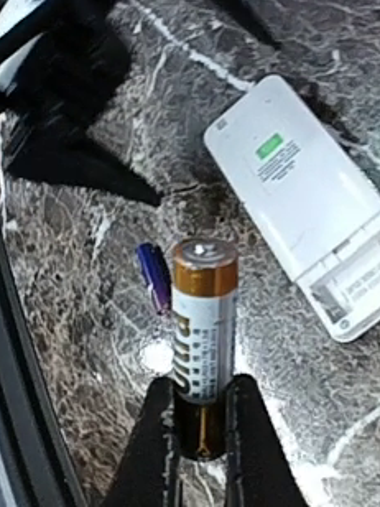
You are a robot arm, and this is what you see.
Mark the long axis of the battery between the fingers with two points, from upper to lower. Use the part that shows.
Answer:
(206, 239) and (197, 457)
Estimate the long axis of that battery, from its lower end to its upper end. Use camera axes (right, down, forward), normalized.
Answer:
x=0.03, y=-0.91, z=-0.40
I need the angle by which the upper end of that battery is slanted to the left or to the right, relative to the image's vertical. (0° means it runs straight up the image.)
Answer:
Right by 2°.
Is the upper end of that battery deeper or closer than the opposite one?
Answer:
Closer.
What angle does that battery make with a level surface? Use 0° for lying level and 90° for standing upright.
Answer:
32°.
